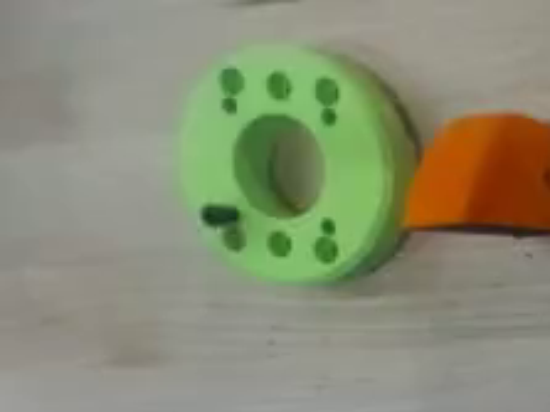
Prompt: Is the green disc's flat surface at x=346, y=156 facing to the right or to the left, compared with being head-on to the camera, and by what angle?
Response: 34° to the left

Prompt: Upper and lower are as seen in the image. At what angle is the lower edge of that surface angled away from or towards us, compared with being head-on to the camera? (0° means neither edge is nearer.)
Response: 5° towards us

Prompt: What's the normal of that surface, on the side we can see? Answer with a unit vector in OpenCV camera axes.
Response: [-0.61, -0.01, -0.79]

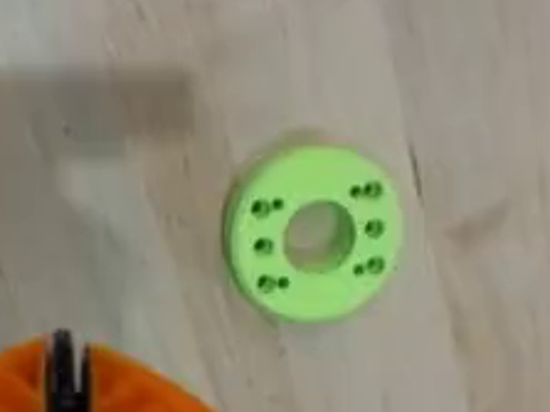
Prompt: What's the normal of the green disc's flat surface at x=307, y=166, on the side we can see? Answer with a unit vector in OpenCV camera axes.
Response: [0.34, 0.14, -0.93]

